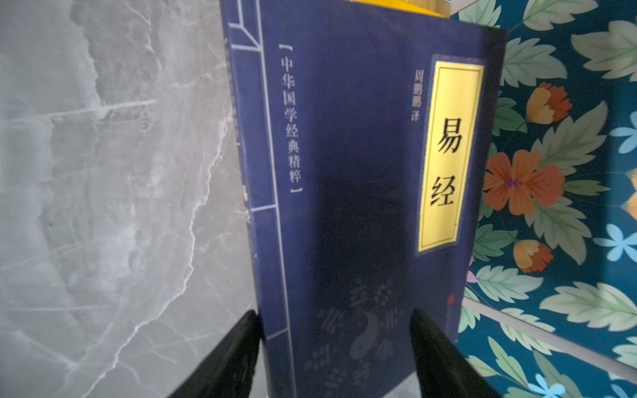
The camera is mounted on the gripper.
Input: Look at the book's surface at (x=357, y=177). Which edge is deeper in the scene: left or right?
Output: right
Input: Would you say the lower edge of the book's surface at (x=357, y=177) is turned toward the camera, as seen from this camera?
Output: no
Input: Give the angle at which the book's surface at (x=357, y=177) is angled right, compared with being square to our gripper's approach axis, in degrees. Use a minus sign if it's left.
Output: 28
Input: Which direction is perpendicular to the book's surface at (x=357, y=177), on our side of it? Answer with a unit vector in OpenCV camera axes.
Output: x=0.41, y=0.22, z=-0.89
